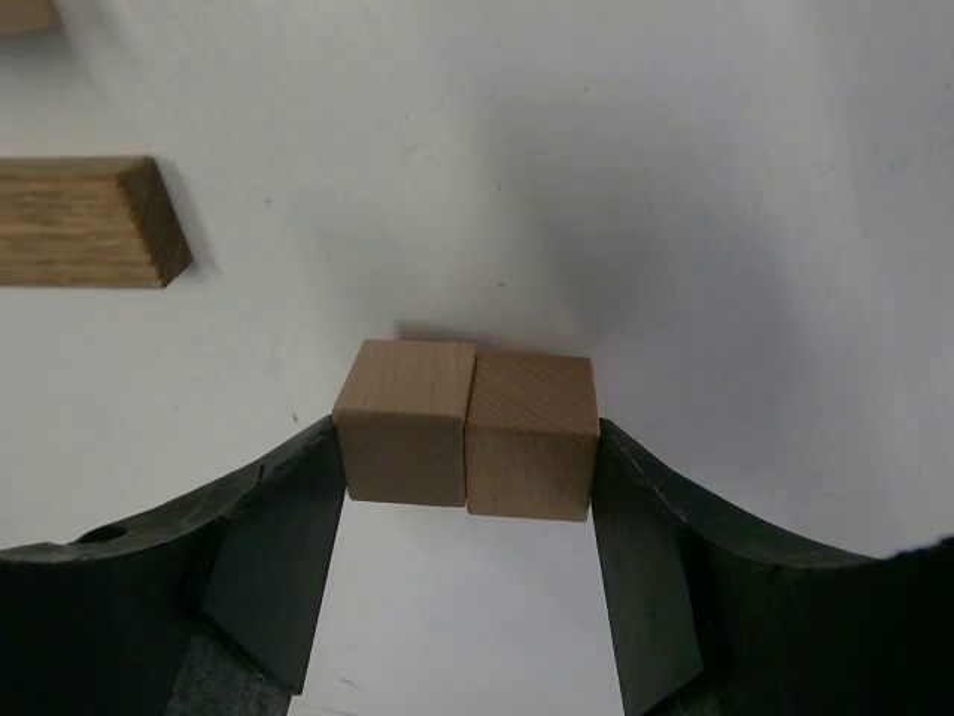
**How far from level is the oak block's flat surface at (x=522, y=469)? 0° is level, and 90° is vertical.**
5°

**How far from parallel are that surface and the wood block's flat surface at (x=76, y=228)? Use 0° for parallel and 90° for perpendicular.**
4°

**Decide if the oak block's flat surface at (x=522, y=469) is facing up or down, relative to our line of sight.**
Down

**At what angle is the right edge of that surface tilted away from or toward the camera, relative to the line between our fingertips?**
Toward by 3°

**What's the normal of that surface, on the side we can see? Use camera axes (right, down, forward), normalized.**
[-0.08, 0.56, -0.82]

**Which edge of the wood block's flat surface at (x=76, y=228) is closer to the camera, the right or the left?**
Right

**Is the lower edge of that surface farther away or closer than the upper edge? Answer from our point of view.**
Farther away

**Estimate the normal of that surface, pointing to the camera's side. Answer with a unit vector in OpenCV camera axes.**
[-0.13, 0.60, -0.79]

